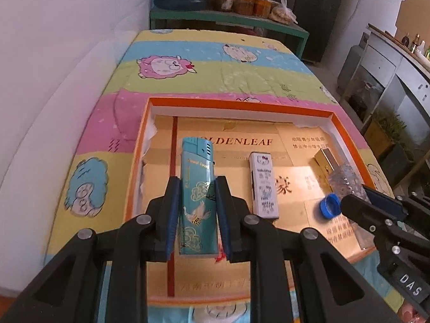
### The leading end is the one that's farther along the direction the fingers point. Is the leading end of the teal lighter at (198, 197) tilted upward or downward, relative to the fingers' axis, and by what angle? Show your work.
Ends: upper (196, 137); lower (199, 256)
Axis, lower to upper (right, down, forward): [-0.07, -0.90, 0.43]
Fingers: [-0.09, -0.41, 0.91]
Result: up by 40 degrees

